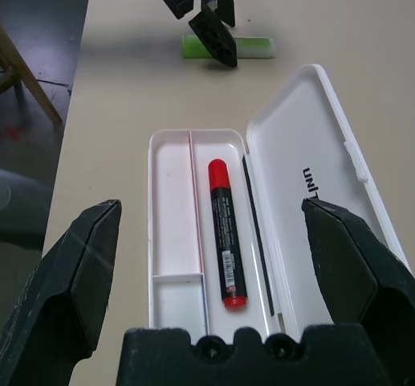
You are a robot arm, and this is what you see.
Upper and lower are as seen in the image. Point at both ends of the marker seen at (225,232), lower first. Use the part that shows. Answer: (236,310) and (215,159)
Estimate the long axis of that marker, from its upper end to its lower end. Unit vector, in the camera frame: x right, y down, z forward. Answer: x=0.09, y=0.85, z=-0.52
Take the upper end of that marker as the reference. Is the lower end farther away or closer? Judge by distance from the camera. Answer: closer
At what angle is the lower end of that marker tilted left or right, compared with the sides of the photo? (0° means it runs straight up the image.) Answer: right by 8 deg
